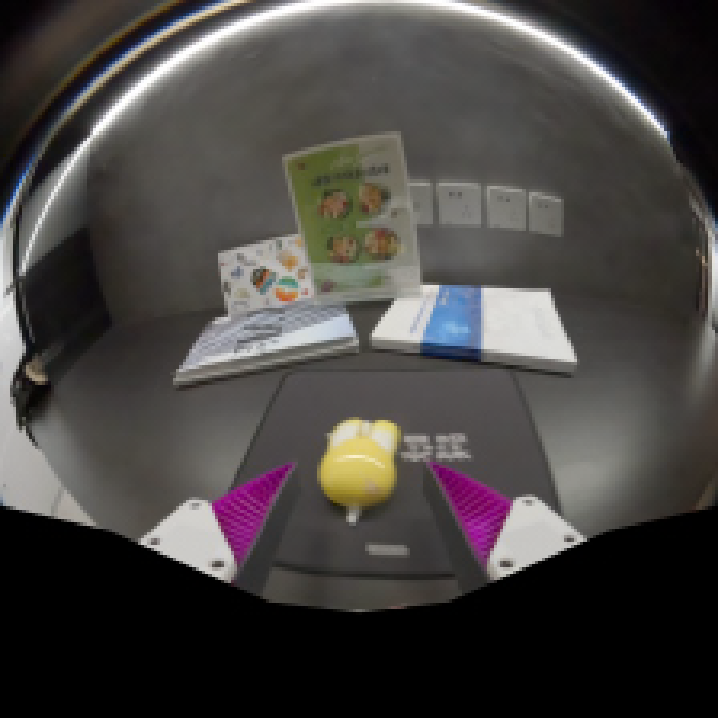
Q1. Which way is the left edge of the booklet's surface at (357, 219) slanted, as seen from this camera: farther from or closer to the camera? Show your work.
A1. Normal (right, down, forward): [-0.16, 0.56, -0.82]
Result: farther from the camera

